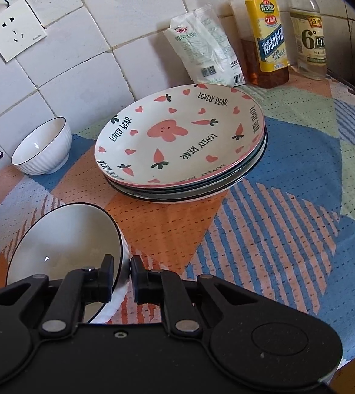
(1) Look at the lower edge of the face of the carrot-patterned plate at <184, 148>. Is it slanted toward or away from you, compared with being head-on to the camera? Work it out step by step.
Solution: Normal (right, down, forward): [-0.22, -0.62, -0.75]
Result: Toward.
